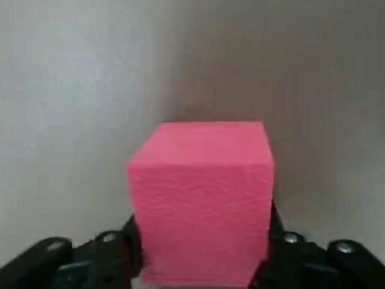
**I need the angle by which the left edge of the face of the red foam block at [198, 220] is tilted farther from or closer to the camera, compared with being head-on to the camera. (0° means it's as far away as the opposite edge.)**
farther from the camera by 6 degrees

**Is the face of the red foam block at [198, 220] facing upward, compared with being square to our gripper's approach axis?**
no

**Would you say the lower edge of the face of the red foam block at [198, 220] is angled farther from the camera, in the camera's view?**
yes

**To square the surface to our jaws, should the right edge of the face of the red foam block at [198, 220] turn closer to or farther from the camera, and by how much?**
0 degrees

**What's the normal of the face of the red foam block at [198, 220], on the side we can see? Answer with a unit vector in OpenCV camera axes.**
(-0.11, 0.41, -0.90)

